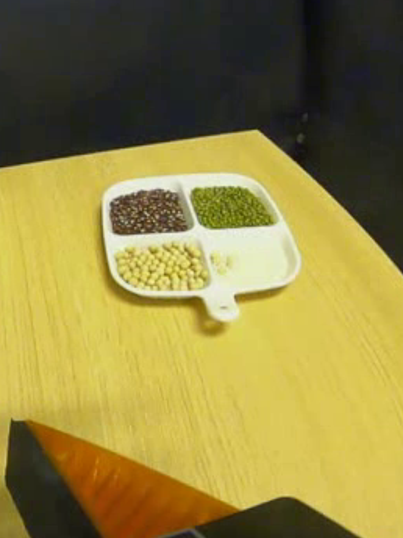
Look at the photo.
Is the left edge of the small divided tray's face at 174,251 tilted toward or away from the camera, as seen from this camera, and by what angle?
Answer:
6 deg toward
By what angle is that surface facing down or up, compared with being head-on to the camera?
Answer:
47 deg up
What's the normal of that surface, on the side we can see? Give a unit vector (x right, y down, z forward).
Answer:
(0.12, -0.71, -0.70)
